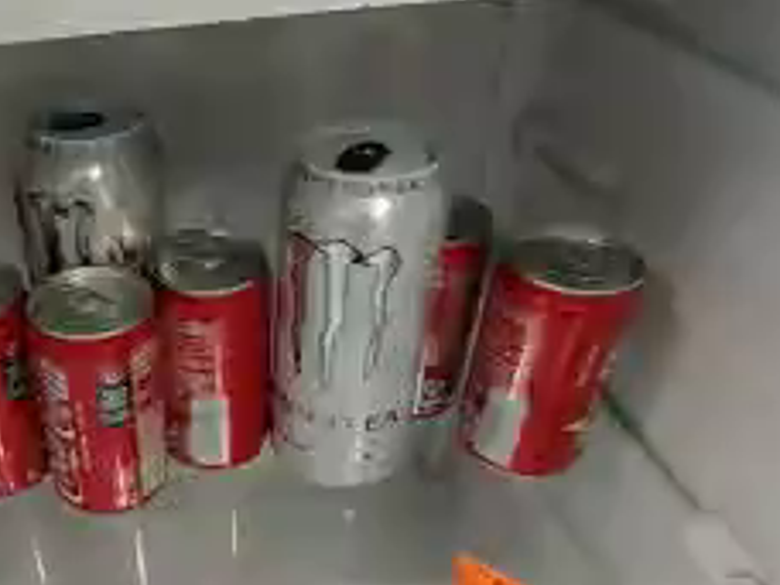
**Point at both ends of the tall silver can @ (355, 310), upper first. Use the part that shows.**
(376, 124) and (334, 485)

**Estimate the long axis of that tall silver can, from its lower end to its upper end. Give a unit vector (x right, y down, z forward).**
[0.10, -0.87, -0.48]

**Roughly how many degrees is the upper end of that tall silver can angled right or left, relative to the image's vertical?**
Right by 7°

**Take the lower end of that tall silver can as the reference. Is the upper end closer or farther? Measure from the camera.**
Closer

